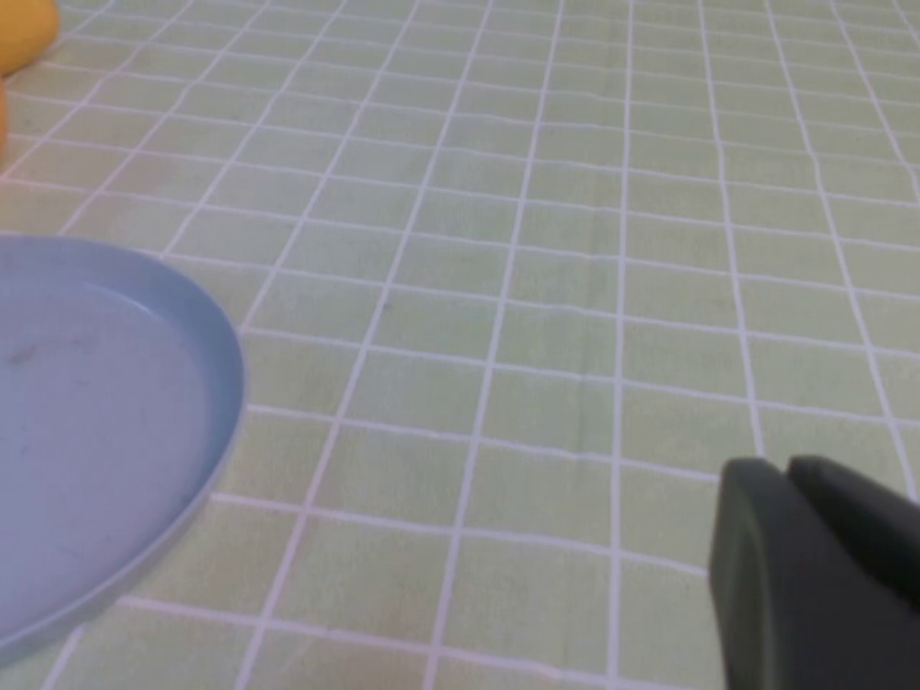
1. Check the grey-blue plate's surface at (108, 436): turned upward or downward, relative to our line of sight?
Upward
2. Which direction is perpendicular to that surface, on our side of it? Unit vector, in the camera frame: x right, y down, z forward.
(0.03, -0.75, -0.66)
